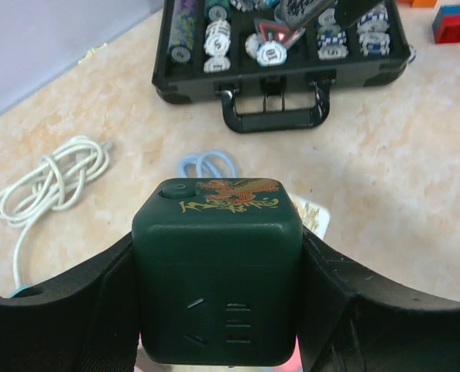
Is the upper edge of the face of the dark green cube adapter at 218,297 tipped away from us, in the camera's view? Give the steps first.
Normal (right, down, forward): x=-0.02, y=0.27, z=-0.96
Result: no

